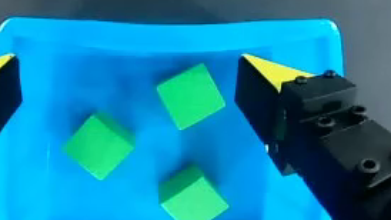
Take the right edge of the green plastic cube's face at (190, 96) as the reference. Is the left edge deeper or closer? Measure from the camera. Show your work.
Normal (right, down, forward): [0.22, 0.10, -0.97]
Result: closer
